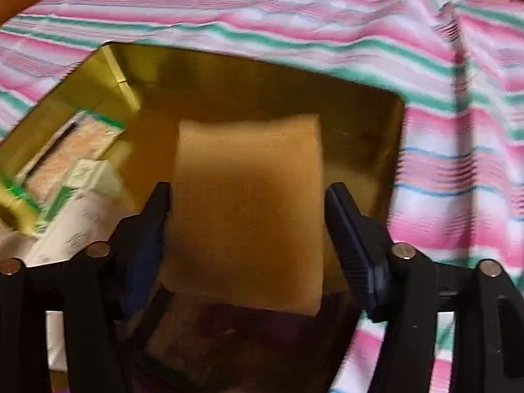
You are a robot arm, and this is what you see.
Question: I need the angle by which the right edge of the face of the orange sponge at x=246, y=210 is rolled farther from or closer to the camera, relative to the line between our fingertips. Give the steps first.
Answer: Normal (right, down, forward): x=-0.06, y=-0.24, z=-0.97
Line between the fingertips: x=1.00, y=0.00, z=0.04
Result: 6 deg closer

